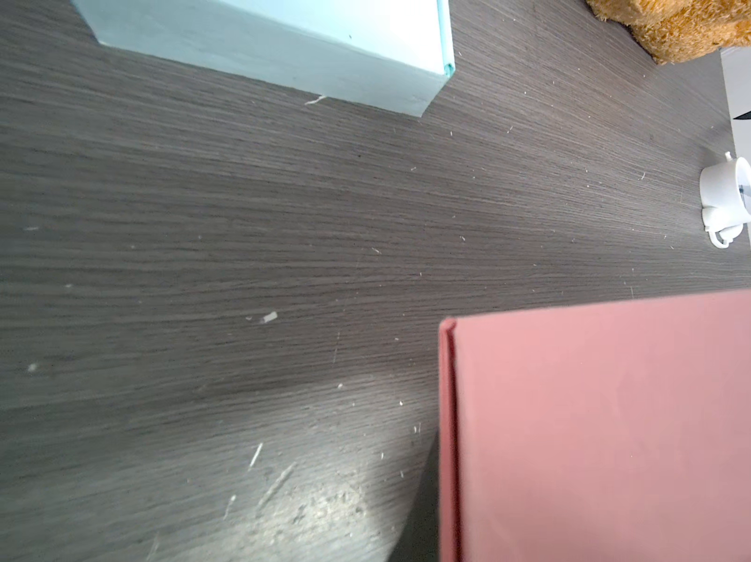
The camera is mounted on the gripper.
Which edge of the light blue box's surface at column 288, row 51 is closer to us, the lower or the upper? Upper.
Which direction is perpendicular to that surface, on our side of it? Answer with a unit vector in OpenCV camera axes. x=0.10, y=0.99, z=-0.10
